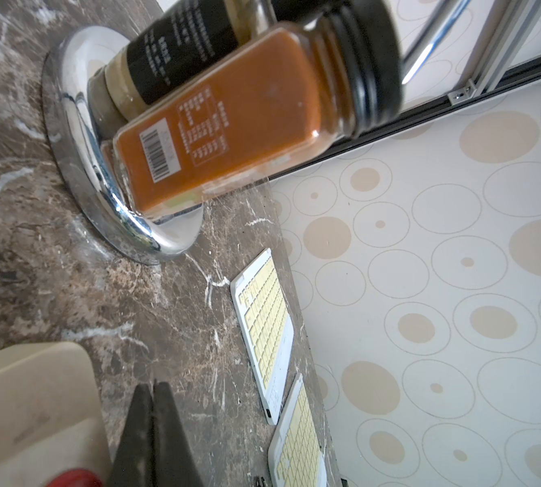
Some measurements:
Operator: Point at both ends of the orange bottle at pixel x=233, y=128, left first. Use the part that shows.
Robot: x=122, y=184 and x=398, y=46
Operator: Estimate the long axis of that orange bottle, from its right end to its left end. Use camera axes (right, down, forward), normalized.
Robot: (-0.96, 0.26, 0.12)
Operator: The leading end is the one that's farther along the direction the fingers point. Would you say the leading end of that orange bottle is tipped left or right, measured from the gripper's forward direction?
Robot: Left.
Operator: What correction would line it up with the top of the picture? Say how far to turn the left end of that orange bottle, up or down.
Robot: Turn it 27 degrees up.
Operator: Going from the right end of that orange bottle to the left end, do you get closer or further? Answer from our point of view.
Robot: Further.
